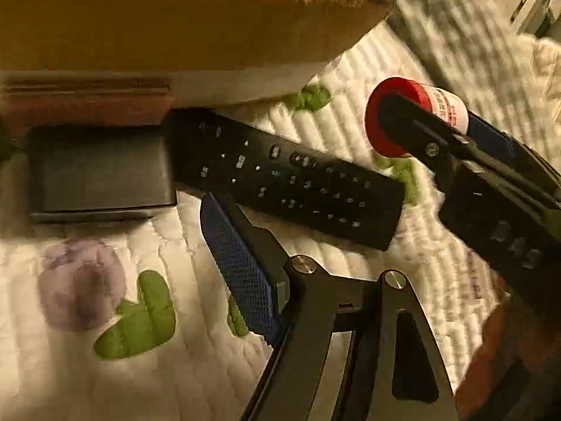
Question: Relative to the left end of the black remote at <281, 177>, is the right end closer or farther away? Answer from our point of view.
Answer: farther away

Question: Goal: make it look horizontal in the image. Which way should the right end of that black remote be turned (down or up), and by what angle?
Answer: turn it up by 21 deg

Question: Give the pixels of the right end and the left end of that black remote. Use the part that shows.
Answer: <398, 223> and <160, 130>

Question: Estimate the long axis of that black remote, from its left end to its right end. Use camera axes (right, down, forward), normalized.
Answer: (0.90, 0.35, 0.27)

